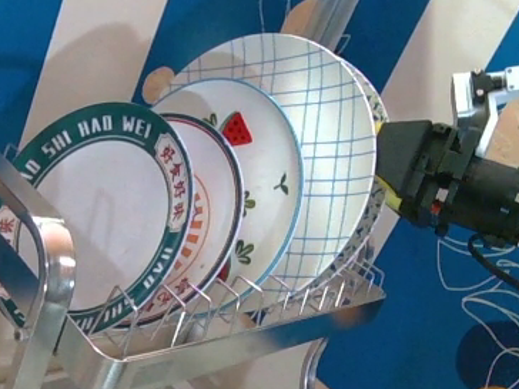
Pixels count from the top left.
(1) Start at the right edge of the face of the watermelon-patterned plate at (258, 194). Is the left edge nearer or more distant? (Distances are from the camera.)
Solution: More distant.
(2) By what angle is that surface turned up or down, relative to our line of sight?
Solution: 15° up.
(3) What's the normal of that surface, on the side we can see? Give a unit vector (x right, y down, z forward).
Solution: (-0.54, -0.22, -0.81)
